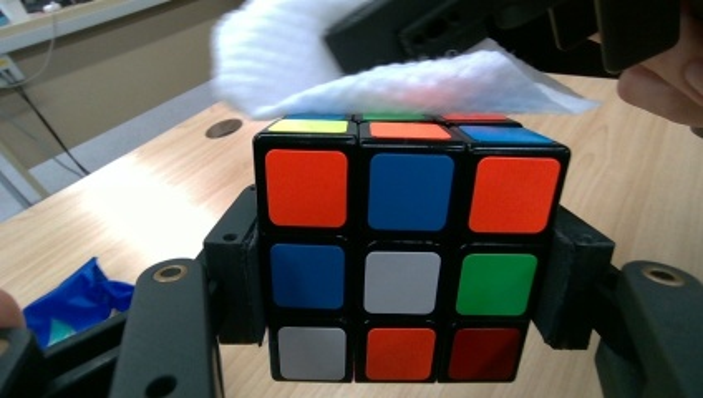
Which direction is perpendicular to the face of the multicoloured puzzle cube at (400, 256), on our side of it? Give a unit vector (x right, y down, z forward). (-0.03, 0.30, -0.95)
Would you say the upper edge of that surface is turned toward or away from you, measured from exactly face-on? toward
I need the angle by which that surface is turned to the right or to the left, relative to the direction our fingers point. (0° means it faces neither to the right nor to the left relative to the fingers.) 2° left
